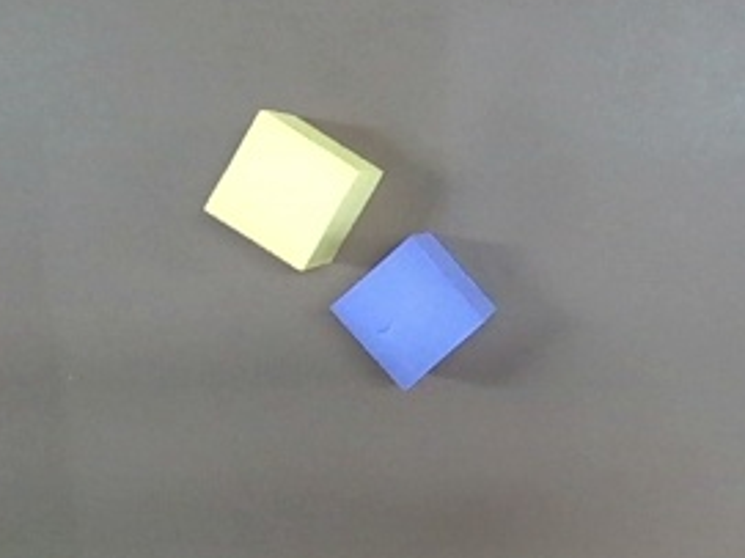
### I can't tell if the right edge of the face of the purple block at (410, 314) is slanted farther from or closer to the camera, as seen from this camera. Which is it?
Closer to the camera

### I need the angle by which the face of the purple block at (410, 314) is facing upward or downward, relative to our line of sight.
Downward by 6 degrees

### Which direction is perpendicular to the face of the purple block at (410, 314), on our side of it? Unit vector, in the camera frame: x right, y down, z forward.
x=-0.23, y=0.08, z=-0.97

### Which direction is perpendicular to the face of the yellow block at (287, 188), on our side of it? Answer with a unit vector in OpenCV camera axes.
x=-0.23, y=0.10, z=-0.97

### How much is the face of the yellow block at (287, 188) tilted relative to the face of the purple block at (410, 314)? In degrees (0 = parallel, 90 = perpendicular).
1 degree

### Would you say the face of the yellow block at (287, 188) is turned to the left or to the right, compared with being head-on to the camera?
To the left

